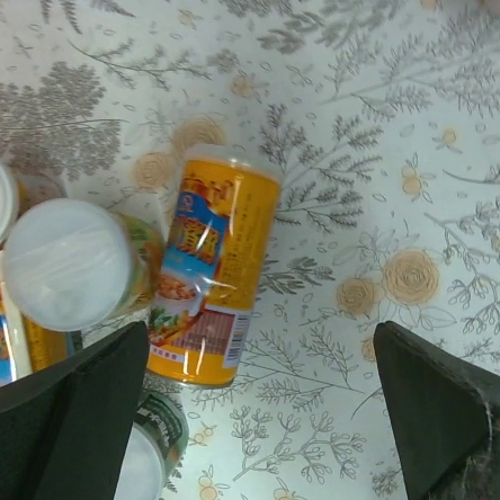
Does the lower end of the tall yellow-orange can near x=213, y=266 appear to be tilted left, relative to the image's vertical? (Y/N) Y
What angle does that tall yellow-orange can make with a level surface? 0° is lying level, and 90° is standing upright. 0°.
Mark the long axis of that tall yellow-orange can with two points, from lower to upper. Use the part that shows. x=189, y=383 and x=238, y=150
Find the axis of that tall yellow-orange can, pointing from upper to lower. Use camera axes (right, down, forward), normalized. (-0.21, 0.98, -0.01)
